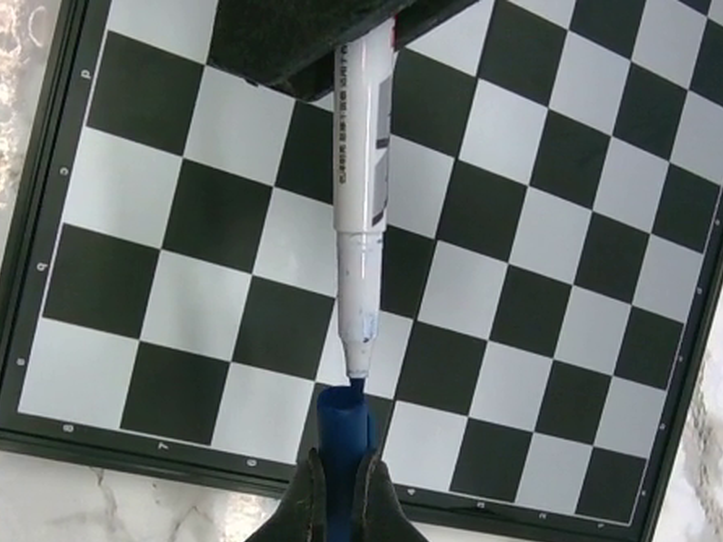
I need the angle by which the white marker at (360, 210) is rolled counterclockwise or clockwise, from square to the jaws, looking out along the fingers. 3 degrees CW
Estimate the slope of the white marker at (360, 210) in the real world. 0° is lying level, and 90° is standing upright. 16 degrees
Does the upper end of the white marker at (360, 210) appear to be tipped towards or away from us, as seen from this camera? towards
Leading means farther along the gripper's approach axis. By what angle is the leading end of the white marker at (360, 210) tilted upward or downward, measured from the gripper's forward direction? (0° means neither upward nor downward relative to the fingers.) 64 degrees up
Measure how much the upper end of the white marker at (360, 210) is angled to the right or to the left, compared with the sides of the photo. 2 degrees right
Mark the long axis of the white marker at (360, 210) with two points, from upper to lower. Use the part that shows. (366, 19) and (356, 378)
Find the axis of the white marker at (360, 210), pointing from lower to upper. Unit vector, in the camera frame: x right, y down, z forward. x=0.03, y=-0.98, z=-0.22
